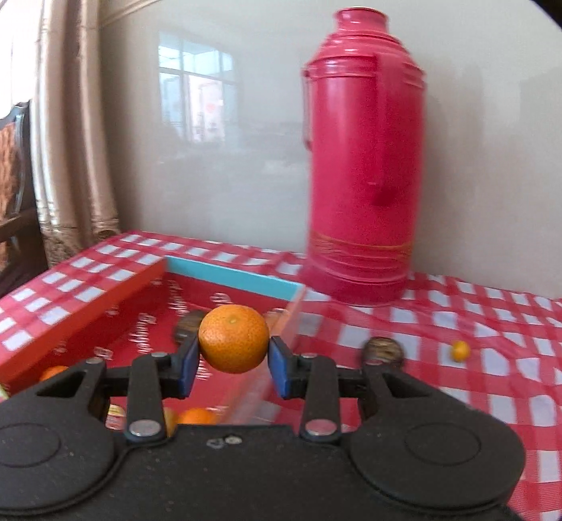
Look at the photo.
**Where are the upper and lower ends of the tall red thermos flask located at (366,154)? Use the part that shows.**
(358,7) and (351,304)

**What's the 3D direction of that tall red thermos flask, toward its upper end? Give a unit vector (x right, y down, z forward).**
x=0.01, y=-0.90, z=-0.43

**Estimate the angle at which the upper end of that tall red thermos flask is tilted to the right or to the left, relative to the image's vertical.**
1 degree right

